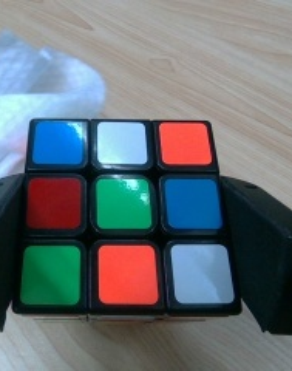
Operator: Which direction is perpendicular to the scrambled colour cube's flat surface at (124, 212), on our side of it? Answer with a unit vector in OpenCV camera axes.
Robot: (0.17, -0.41, -0.90)
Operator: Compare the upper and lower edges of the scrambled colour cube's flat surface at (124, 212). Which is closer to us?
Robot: The lower edge.
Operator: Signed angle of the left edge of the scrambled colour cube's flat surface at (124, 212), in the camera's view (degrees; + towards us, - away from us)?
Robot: 7
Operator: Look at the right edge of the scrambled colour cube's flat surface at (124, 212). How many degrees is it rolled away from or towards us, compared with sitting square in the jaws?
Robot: 0 degrees.
